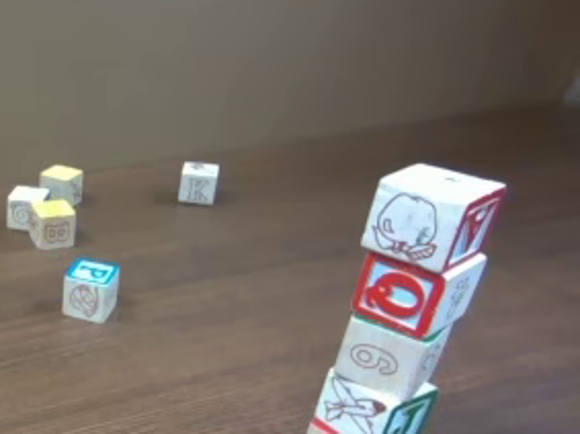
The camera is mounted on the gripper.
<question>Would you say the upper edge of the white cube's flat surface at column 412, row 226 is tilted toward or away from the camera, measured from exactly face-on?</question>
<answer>Toward</answer>
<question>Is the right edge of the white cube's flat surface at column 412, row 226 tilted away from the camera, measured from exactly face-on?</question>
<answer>Nope</answer>
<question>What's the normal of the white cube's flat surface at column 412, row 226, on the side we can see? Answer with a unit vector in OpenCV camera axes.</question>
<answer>(-0.44, 0.25, -0.86)</answer>
